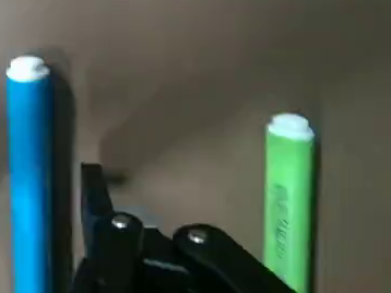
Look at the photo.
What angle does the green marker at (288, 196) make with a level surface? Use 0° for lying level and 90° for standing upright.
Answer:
1 degree.
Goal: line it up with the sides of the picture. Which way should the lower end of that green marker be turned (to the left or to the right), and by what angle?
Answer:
Turn it 2 degrees right.
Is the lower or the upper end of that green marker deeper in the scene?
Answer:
Lower.
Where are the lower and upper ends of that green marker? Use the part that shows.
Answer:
(286, 289) and (291, 113)
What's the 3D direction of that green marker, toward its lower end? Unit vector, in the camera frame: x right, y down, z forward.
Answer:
(-0.03, 0.91, 0.41)
